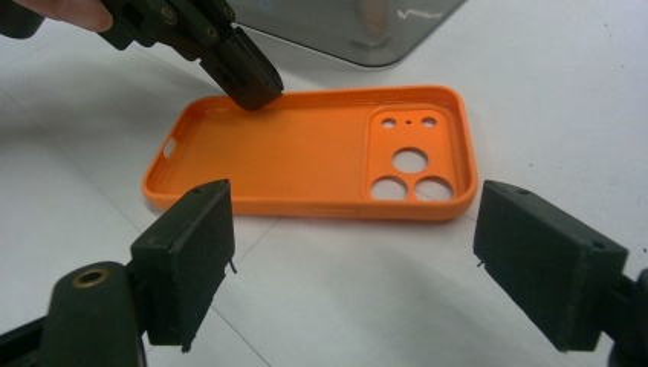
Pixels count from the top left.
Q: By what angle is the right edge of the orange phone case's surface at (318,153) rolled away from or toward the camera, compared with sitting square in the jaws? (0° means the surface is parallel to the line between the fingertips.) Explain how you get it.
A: Normal (right, down, forward): [-0.14, -0.58, -0.80]
Line between the fingertips: [1.00, 0.01, 0.01]
Result: 9° toward the camera.
